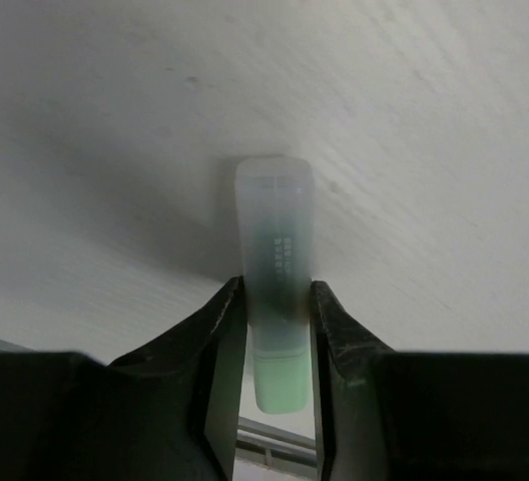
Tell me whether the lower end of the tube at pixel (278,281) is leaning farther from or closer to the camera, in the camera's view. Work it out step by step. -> Ends: lower (285,414); upper (271,156)
Axis, upper to lower (right, down, forward): (0.06, 0.88, 0.47)
Result: Farther.
